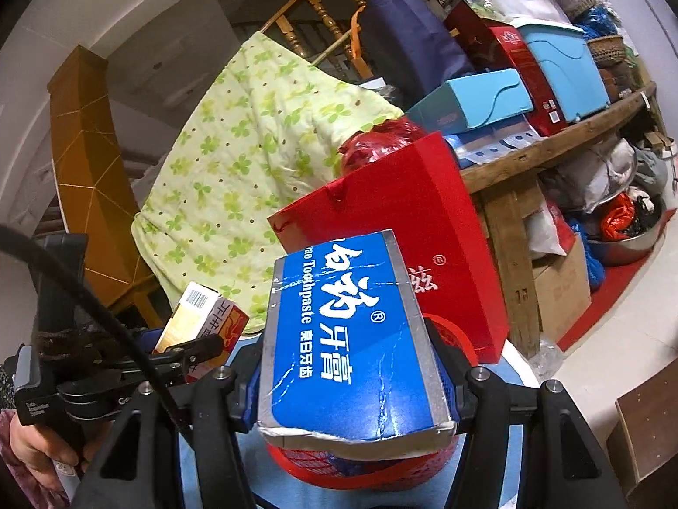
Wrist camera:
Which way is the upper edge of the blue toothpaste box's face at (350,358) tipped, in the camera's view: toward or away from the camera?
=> away from the camera
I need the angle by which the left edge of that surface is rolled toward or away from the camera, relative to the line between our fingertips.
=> 6 degrees away from the camera
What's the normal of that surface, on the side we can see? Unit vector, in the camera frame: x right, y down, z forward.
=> (-0.13, -0.76, -0.63)
